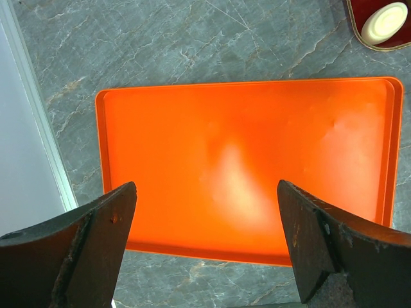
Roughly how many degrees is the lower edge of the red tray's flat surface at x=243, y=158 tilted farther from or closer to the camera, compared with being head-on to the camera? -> farther by 10 degrees
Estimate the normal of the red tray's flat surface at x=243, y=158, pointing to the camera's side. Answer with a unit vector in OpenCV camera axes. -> [-0.23, 0.16, -0.96]
